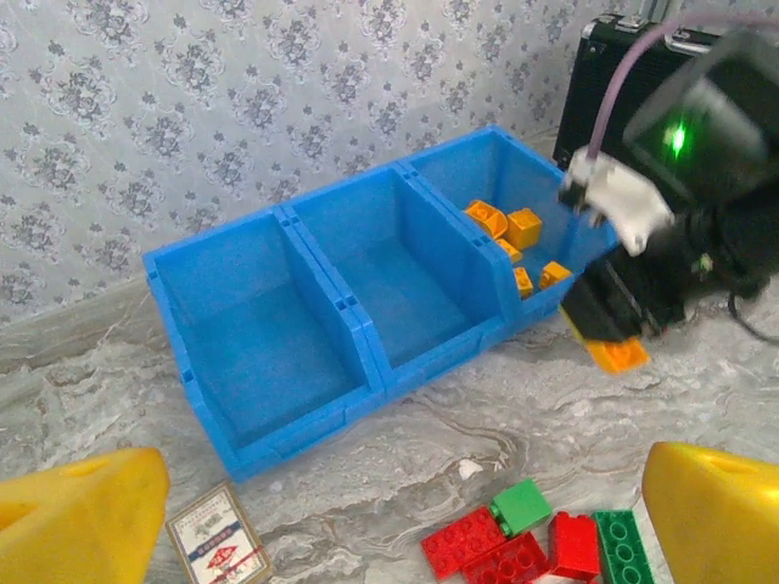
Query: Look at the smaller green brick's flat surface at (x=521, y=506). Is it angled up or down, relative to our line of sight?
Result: Up
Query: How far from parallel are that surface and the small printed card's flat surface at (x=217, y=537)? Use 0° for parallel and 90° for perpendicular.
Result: 2°
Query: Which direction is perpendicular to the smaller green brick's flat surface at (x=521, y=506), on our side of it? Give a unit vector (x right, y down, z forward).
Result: (-0.05, -0.64, -0.77)
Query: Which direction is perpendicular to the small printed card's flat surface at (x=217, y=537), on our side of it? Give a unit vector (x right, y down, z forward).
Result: (-0.05, -0.66, -0.75)
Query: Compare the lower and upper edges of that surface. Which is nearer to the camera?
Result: Lower
